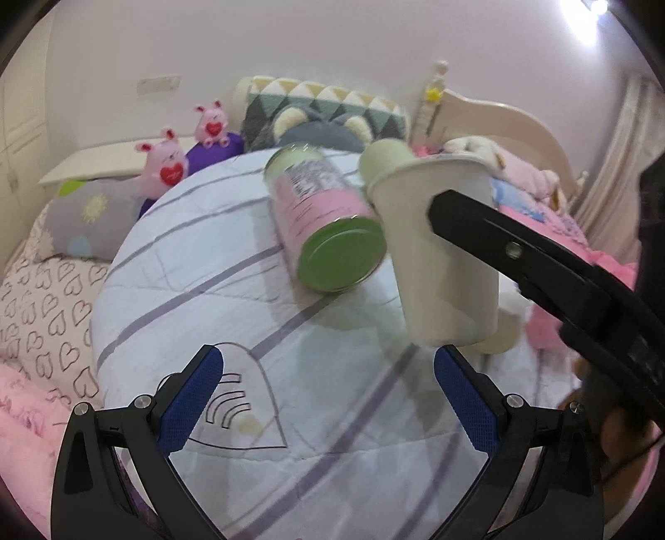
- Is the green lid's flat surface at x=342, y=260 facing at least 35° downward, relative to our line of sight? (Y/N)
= Y
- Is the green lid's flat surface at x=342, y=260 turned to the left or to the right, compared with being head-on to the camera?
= To the right
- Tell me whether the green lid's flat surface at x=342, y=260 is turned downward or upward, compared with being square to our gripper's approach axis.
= Downward
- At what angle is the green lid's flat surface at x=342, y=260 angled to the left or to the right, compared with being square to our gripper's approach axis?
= To the right by 21°
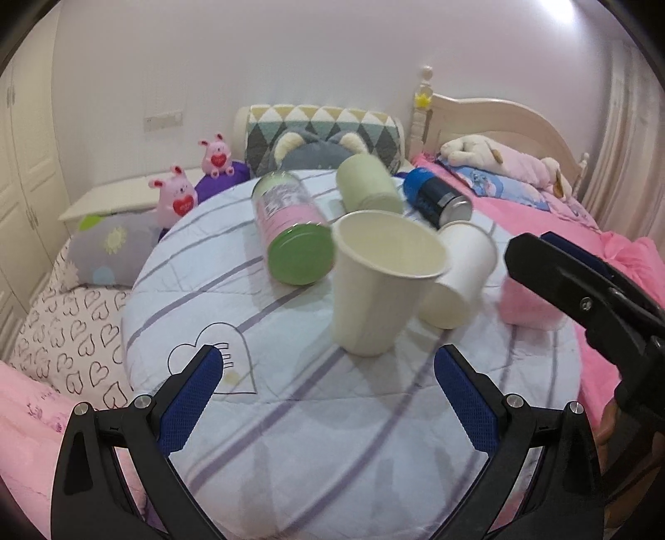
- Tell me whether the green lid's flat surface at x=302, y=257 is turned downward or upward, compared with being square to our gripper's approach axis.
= Downward
